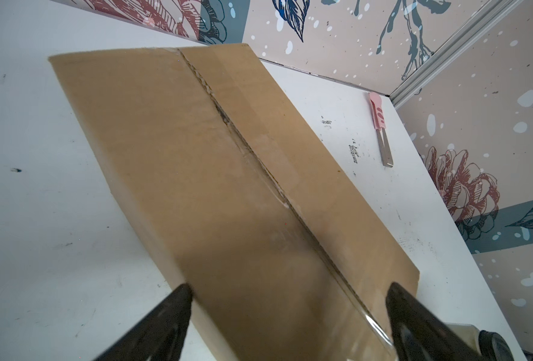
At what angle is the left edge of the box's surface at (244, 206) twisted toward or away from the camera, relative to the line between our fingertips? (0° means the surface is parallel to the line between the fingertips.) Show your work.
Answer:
Normal (right, down, forward): [0.35, -0.44, -0.83]
Line between the fingertips: [1.00, 0.00, -0.09]
Result: Toward the camera by 25 degrees.
